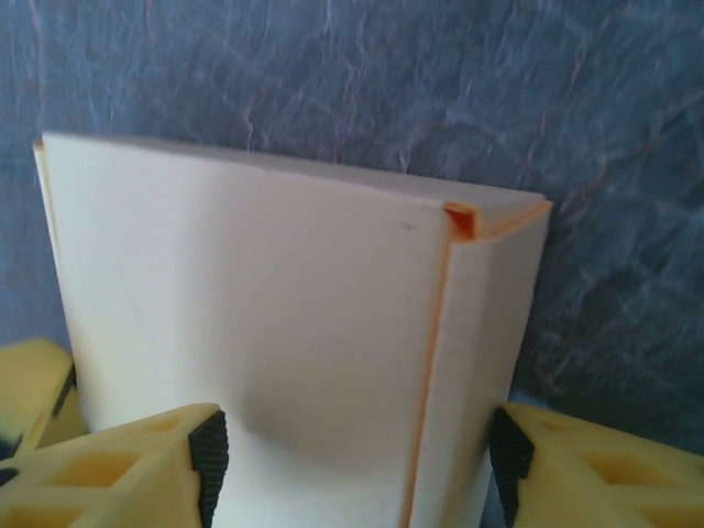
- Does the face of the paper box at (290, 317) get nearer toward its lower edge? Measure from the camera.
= no
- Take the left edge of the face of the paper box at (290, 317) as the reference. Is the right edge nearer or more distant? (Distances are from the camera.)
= nearer
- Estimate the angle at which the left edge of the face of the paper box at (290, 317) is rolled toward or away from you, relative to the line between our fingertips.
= 33° away from me
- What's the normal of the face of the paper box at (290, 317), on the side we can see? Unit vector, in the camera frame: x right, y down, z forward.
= [-0.56, 0.23, -0.80]
